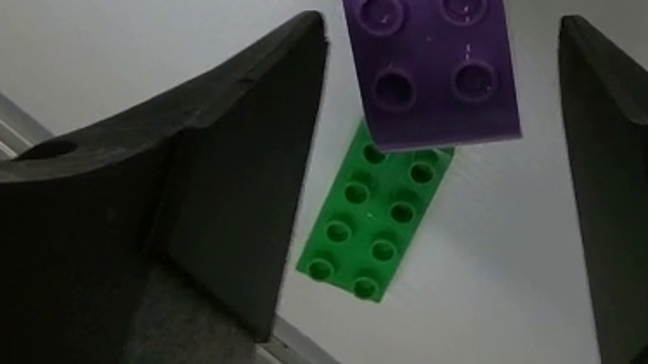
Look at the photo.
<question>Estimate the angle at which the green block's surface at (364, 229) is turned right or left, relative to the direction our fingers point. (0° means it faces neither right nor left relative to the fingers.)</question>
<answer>0 deg.</answer>
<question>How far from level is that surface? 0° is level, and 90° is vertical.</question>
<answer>2 deg.</answer>
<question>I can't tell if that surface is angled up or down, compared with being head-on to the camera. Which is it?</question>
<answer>Down.</answer>
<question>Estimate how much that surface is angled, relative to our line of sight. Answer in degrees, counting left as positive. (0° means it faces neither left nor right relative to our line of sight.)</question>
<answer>10</answer>
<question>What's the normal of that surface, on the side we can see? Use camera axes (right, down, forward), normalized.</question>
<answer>x=-0.19, y=0.55, z=-0.81</answer>
